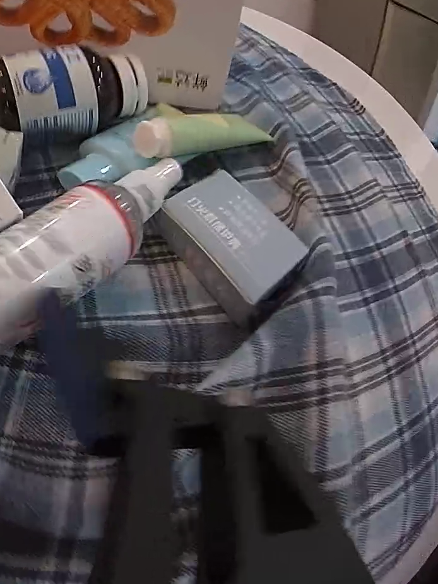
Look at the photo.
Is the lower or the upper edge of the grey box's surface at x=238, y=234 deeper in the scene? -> the upper edge
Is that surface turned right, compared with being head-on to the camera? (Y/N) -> Y
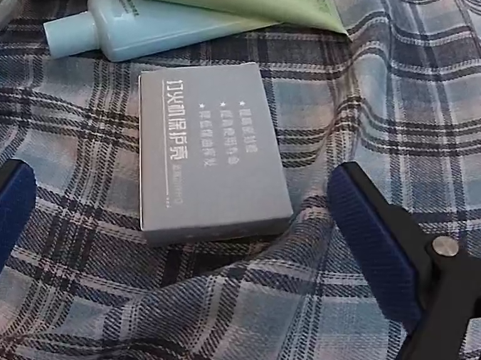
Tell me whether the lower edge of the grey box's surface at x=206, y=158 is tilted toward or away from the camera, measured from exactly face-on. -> toward the camera
